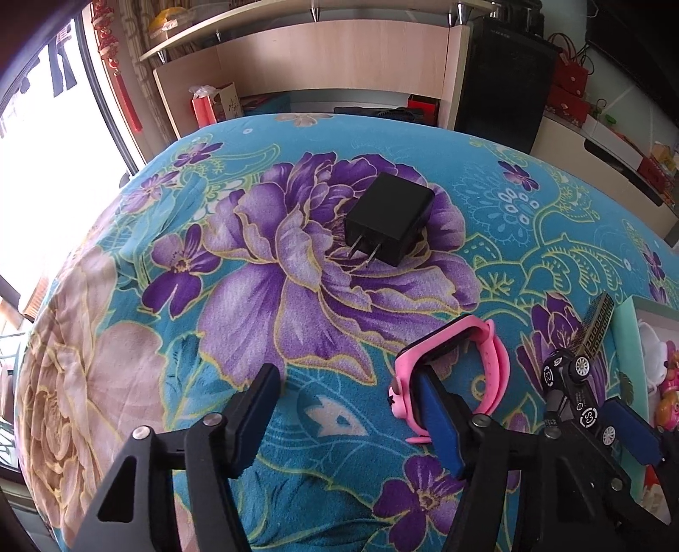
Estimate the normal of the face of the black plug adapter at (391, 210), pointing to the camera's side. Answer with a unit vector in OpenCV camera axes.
x=-0.10, y=-0.49, z=-0.87
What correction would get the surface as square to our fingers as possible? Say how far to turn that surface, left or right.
Turn it right by 8 deg
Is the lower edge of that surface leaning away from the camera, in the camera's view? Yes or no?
No
